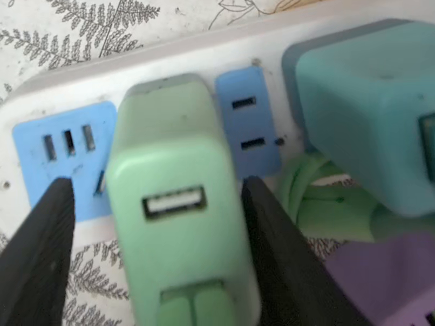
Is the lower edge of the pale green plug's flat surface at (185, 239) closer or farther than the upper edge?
Farther.
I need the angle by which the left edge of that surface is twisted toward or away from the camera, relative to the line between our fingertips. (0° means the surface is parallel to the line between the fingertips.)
0°.
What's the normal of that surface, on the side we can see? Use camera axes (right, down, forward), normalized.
[0.16, 0.40, -0.90]
